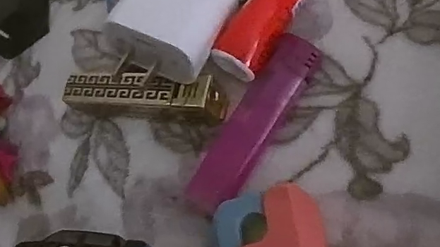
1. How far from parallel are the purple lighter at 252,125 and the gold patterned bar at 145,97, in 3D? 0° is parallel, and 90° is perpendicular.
64 deg
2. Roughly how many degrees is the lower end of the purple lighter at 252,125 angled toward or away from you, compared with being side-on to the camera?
toward by 3 deg
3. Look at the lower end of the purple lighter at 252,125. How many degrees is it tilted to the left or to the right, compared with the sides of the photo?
left by 34 deg
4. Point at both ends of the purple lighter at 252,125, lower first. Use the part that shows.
197,209 and 308,41
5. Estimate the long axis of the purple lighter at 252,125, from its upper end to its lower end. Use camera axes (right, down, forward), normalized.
x=-0.56, y=0.83, z=-0.02
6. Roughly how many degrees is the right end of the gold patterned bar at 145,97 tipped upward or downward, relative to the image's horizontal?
down by 3 deg
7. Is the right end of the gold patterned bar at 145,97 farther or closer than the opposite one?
closer
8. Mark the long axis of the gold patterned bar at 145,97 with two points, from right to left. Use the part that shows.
228,102 and 63,93
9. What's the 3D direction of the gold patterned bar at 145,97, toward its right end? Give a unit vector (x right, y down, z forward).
x=0.91, y=0.08, z=-0.40
